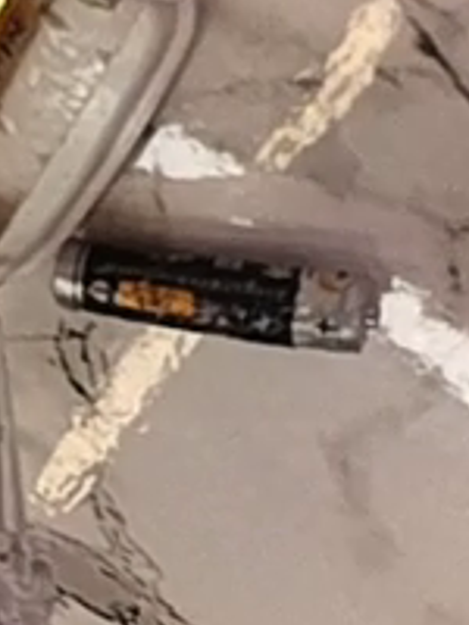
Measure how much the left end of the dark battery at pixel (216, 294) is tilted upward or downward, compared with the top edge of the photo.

Up by 8°.

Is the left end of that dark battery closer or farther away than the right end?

Farther away.

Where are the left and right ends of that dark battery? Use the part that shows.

(55, 270) and (378, 317)

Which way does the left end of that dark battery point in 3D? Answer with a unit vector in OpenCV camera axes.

[-0.96, -0.15, 0.24]

